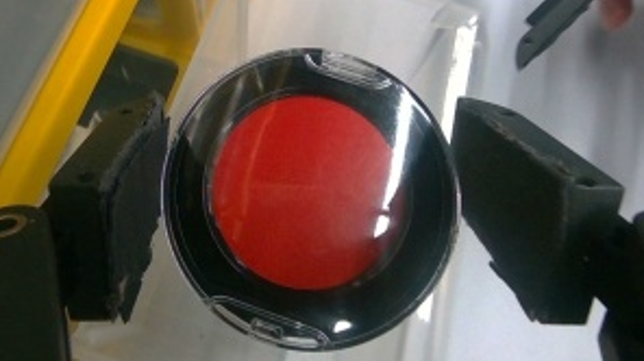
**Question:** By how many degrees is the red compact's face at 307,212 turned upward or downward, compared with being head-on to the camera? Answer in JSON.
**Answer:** {"direction": "up", "degrees": 4}

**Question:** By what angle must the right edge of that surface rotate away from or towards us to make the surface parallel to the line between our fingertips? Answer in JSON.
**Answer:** {"turn": "none", "degrees": 0}

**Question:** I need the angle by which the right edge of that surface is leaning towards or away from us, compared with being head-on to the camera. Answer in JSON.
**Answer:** {"direction": "away", "degrees": 5}

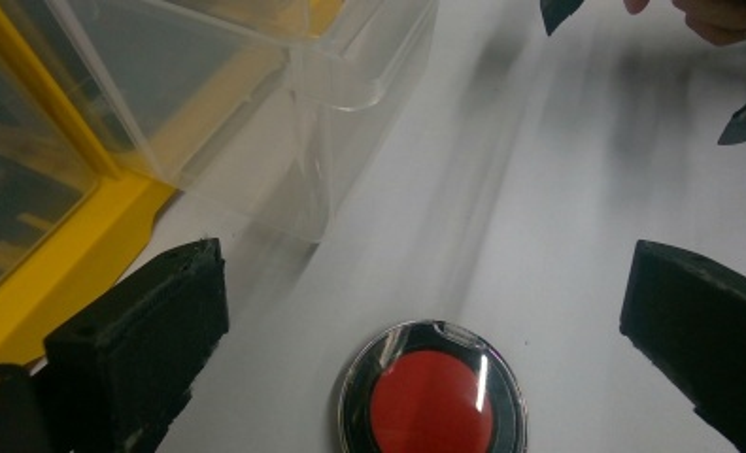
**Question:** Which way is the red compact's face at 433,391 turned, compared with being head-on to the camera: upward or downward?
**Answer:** up

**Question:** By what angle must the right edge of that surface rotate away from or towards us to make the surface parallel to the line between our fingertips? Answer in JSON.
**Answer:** {"turn": "towards", "degrees": 4}

